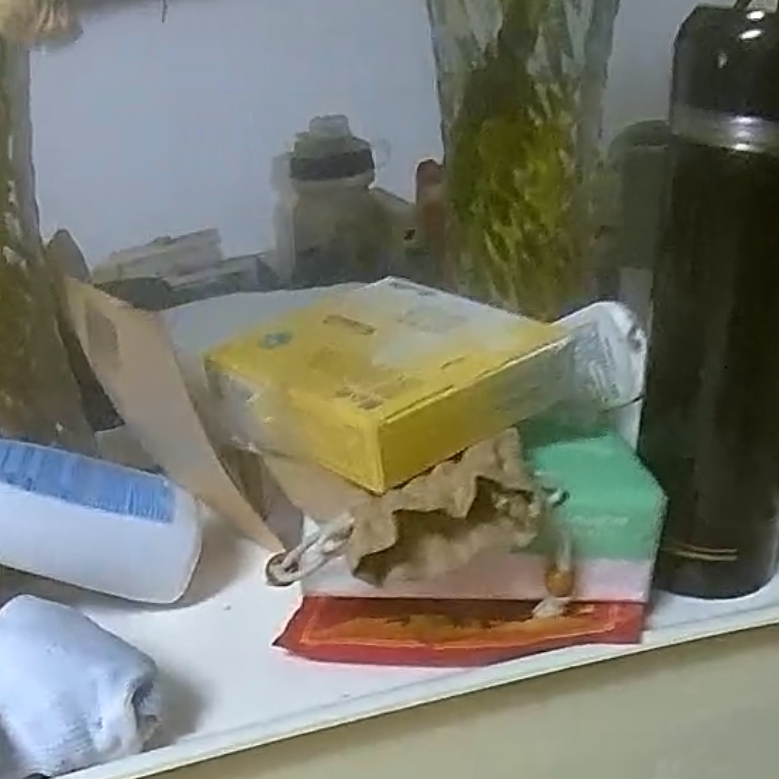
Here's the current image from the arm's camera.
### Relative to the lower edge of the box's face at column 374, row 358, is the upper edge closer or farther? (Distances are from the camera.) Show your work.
Normal (right, down, forward): [-0.10, -0.89, -0.45]
Result: Farther

